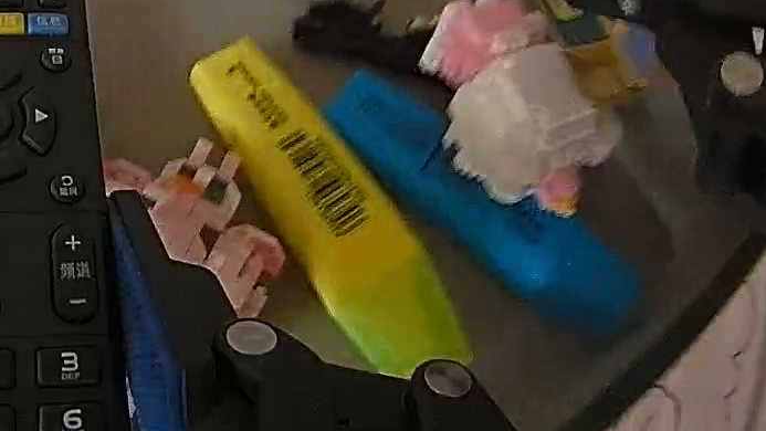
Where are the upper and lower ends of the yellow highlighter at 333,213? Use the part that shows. 215,47 and 439,383
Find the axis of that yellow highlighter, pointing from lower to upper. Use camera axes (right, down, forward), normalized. x=-0.59, y=-0.79, z=0.20
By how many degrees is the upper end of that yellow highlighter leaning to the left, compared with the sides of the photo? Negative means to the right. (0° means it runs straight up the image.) 34
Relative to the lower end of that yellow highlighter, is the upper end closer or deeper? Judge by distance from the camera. deeper
